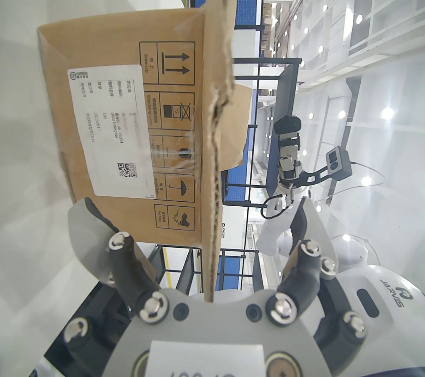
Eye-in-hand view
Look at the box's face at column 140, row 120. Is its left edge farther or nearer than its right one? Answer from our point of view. Farther.
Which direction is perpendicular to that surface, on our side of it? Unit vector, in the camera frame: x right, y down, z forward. x=-0.09, y=0.39, z=-0.92
